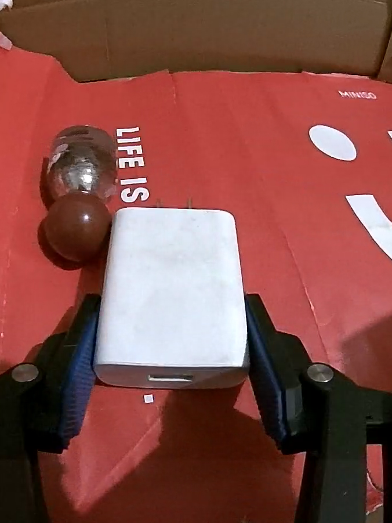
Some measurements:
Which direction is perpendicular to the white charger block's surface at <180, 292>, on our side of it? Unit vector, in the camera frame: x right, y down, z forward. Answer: x=0.08, y=-0.53, z=-0.84
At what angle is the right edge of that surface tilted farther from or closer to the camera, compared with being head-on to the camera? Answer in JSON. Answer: {"direction": "farther", "degrees": 3}
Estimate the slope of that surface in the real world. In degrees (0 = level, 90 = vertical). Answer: 1°
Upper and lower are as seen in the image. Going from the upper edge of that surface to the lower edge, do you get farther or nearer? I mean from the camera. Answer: nearer
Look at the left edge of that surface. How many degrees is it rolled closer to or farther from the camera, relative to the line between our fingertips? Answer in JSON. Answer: {"direction": "closer", "degrees": 1}
